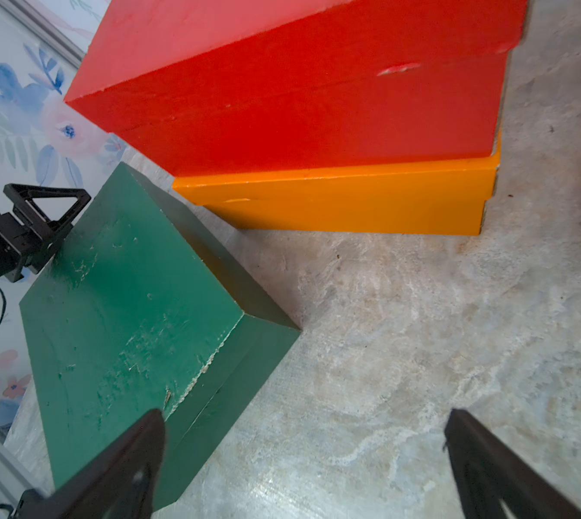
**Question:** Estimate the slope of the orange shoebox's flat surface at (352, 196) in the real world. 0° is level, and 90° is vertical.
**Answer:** 90 deg

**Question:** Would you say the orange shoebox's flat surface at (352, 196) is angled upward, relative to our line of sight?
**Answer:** no

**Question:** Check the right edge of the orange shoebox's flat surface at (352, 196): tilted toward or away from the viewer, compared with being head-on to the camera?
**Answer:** toward

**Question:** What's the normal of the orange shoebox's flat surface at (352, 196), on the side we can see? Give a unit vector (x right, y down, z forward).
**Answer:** x=-0.23, y=0.94, z=-0.24

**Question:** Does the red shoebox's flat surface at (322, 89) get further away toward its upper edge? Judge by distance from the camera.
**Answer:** no

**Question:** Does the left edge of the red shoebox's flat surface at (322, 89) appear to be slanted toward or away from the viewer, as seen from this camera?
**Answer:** away

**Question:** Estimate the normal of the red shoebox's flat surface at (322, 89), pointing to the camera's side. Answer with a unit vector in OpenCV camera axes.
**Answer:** x=-0.23, y=0.95, z=-0.21

